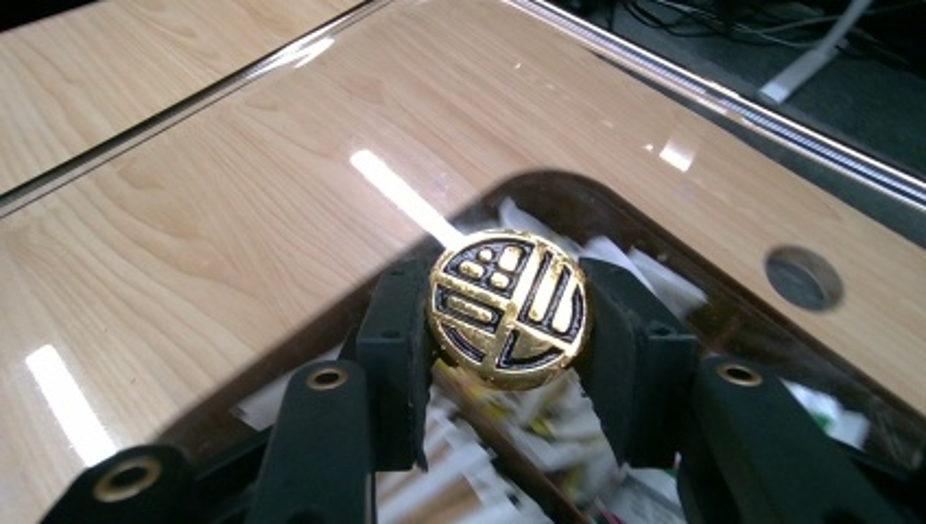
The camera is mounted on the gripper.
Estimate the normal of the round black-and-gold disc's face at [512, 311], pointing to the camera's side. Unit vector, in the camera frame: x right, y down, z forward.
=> x=-0.01, y=-0.40, z=-0.92
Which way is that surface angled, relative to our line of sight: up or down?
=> up
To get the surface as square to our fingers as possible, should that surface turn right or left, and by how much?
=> turn it 2 deg right
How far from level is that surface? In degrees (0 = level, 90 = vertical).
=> 10 deg
